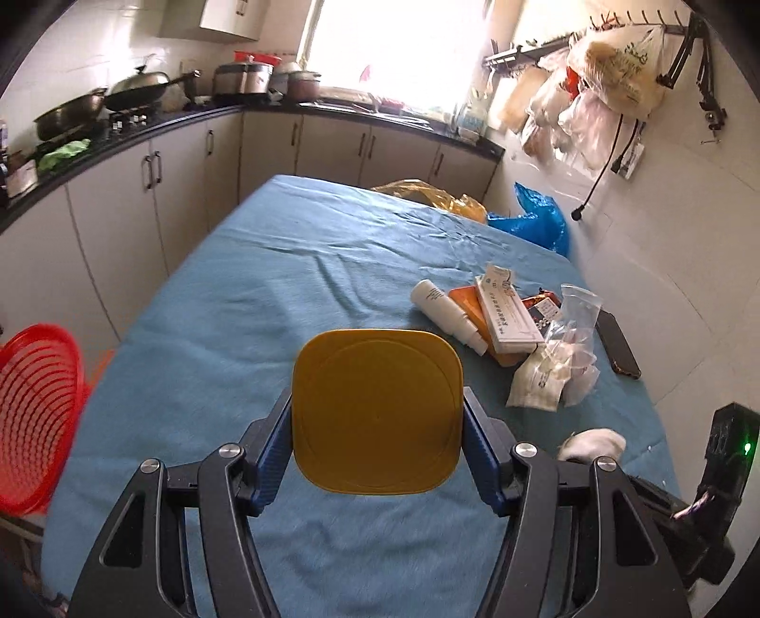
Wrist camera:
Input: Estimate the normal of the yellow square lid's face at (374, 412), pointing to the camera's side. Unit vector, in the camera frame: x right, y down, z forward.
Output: x=0.09, y=-0.19, z=-0.98
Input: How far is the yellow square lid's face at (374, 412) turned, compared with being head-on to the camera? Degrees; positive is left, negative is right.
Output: -4
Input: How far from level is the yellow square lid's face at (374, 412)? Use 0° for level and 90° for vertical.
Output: 37°
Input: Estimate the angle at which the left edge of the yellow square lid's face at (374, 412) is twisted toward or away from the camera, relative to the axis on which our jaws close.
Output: toward the camera by 4°
